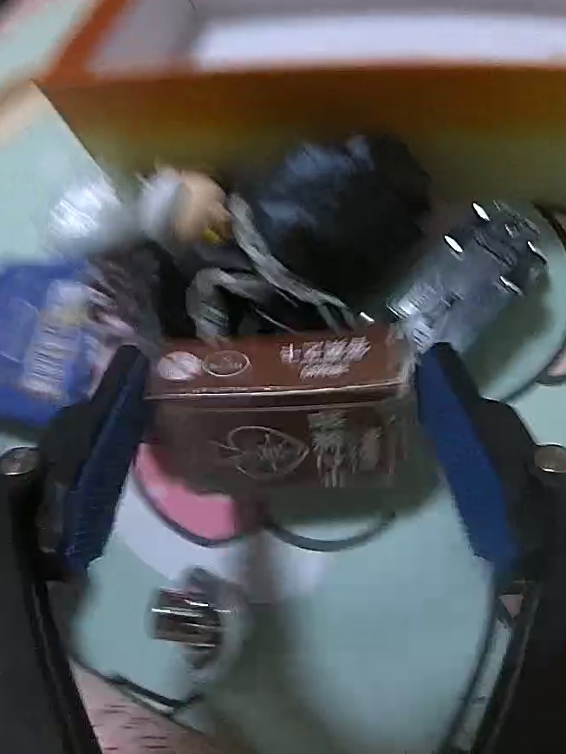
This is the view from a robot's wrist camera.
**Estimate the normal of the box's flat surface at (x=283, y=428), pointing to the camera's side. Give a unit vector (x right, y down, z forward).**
(-0.07, 0.71, -0.70)

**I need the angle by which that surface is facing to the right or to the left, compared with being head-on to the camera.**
to the left by 6°

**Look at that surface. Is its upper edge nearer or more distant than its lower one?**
nearer

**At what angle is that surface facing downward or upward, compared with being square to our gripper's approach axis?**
downward by 13°

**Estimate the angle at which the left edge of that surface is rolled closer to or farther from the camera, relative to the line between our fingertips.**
farther from the camera by 4°

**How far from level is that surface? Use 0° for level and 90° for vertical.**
64°

